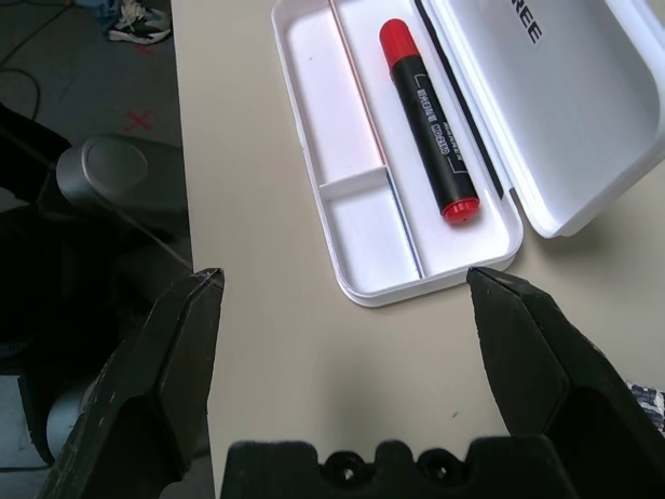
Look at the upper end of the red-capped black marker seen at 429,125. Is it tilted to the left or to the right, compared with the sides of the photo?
To the left
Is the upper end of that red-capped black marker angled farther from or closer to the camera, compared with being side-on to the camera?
Farther from the camera
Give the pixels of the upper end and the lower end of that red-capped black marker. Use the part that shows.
388,21 and 465,221
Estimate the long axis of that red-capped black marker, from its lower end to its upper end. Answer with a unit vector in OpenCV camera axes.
x=-0.22, y=-0.90, z=0.37
